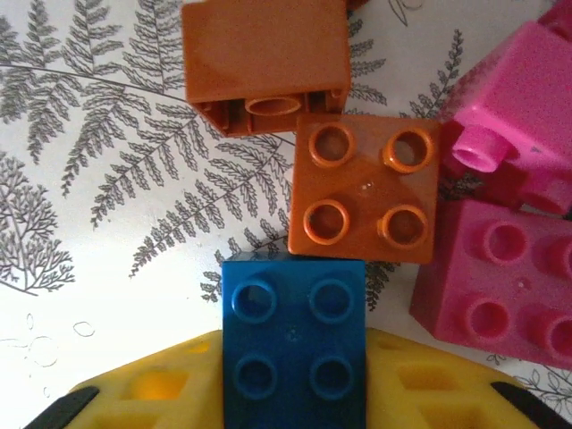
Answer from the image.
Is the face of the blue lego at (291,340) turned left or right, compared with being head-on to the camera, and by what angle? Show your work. Normal (right, down, forward): (-0.07, 0.00, -1.00)
Result: 3 degrees left
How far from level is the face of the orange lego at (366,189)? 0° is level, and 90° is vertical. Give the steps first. Normal (right, down, forward): (-0.10, -0.02, -0.99)
Up: (-0.06, 0.00, -1.00)
Result: 2 degrees
